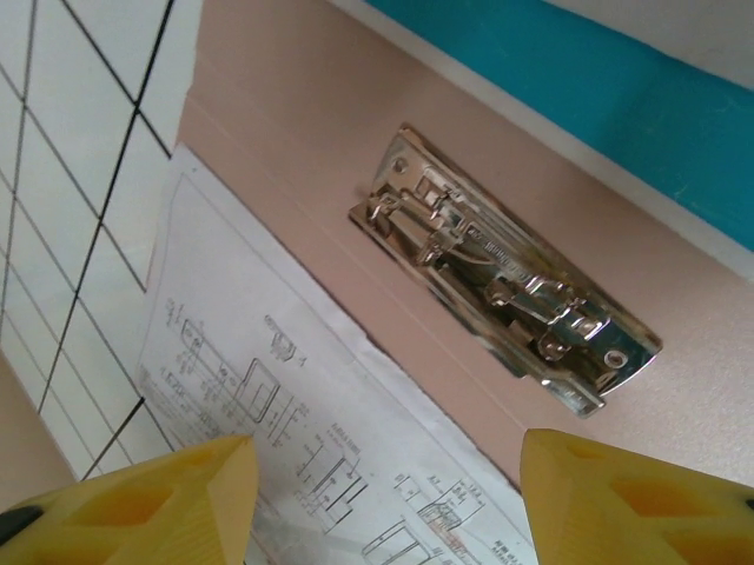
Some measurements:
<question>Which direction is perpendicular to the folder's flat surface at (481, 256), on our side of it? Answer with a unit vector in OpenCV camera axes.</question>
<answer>(-0.58, 0.30, -0.75)</answer>
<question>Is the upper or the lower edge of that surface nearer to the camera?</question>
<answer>upper</answer>
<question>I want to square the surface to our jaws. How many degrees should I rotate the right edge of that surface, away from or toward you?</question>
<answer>turn it away from me by 35 degrees</answer>
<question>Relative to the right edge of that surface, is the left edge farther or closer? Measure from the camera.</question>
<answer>farther</answer>
